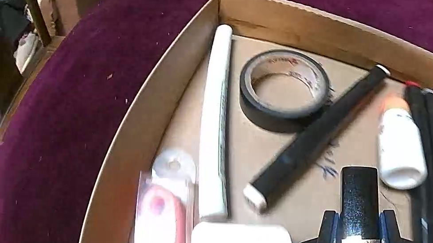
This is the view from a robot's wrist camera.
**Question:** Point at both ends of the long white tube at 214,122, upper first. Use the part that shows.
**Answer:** 225,24 and 215,220

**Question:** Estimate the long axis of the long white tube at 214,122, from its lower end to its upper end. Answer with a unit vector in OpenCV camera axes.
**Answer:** x=0.03, y=-0.84, z=0.55

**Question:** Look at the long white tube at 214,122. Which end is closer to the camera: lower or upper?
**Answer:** The lower end.

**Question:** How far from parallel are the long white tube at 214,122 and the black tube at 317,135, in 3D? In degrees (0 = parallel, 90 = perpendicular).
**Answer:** 46°.

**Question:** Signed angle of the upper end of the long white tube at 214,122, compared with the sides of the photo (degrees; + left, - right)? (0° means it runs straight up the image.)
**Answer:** -3

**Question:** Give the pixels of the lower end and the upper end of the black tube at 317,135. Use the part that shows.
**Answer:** 252,206 and 385,67

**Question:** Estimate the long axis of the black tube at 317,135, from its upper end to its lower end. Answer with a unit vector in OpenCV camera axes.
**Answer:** x=-0.74, y=0.59, z=-0.32

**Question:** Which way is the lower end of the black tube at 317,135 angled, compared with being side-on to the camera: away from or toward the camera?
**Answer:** Toward the camera.

